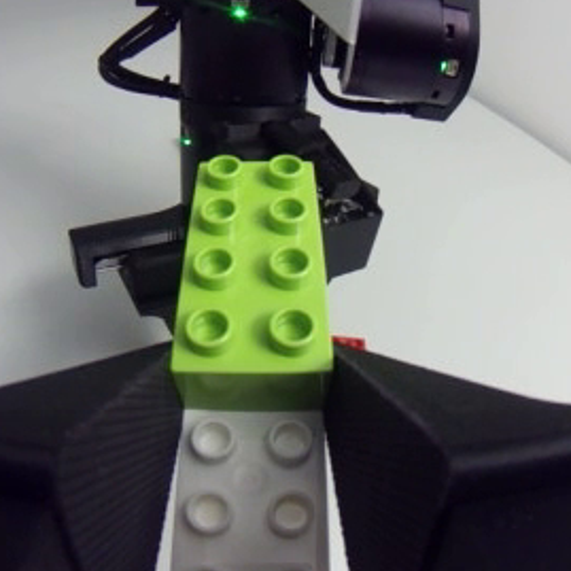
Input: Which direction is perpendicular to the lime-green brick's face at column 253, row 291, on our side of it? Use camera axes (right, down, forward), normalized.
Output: (0.02, -0.59, -0.81)
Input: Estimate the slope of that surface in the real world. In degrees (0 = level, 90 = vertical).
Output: 13°
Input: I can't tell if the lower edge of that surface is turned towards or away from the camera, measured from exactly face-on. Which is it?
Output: Towards
